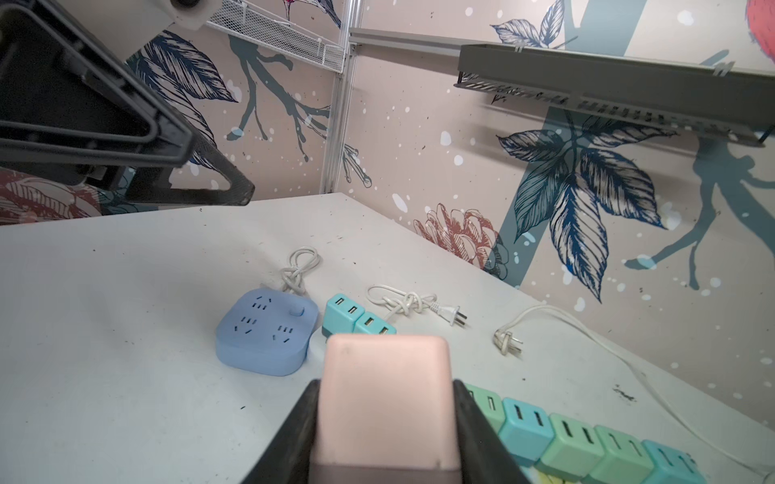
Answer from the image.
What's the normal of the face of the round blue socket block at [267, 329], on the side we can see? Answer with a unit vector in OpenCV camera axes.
x=0.24, y=-0.87, z=-0.42
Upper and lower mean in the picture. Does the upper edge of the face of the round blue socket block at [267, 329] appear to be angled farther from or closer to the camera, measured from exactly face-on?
Farther.
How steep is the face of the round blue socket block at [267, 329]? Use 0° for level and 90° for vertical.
1°.
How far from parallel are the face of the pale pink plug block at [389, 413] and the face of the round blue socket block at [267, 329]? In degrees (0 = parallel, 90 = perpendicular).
38°.
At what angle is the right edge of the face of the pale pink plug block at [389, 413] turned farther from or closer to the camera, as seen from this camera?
3° closer.
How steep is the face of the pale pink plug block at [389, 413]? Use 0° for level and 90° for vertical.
38°.
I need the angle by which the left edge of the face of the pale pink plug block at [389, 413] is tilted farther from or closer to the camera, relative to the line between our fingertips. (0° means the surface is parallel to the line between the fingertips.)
4° farther.
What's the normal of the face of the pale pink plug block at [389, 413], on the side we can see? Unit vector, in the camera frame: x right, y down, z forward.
x=-0.06, y=-0.51, z=-0.86
